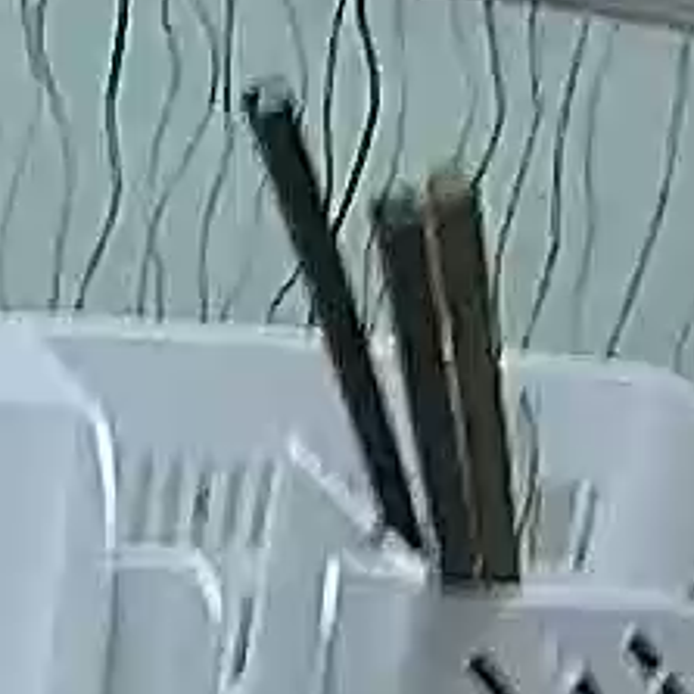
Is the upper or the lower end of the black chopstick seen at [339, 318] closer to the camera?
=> The upper end.
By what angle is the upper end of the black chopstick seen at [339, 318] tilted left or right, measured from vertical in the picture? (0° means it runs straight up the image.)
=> 17 deg left.
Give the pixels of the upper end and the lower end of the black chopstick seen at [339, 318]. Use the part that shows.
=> [263, 87] and [408, 551]
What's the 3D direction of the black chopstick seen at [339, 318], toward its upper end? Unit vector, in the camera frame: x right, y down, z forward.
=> x=-0.23, y=-0.80, z=-0.55
